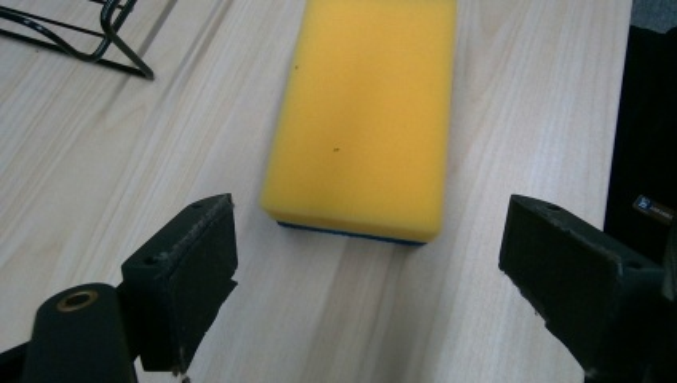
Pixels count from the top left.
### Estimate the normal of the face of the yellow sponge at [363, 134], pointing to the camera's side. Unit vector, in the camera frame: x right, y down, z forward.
(-0.06, -0.29, -0.95)

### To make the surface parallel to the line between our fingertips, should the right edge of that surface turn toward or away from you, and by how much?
Turn it 3° away from me.

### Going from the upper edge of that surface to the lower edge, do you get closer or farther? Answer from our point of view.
Closer.

